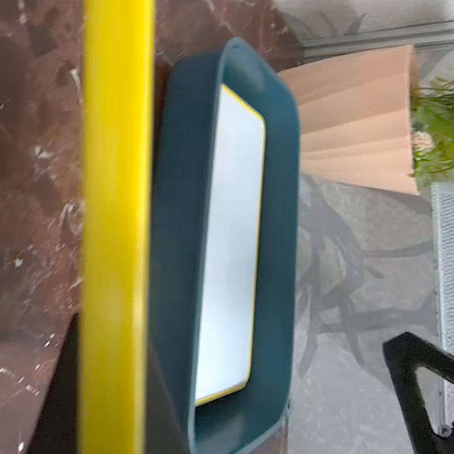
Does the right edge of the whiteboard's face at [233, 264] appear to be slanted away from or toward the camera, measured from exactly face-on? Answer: Away.
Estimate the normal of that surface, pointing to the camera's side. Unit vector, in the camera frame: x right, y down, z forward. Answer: x=0.90, y=0.12, z=-0.42
